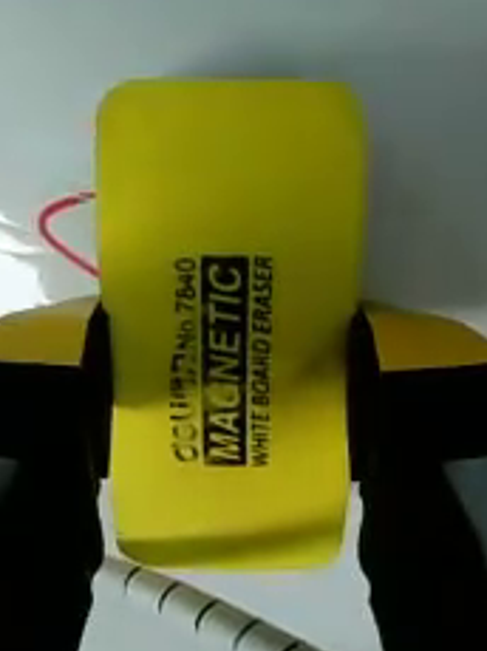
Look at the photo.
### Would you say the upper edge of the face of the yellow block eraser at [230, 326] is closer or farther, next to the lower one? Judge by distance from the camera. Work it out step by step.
Normal (right, down, forward): (0.03, 0.31, -0.95)
Result: Closer.

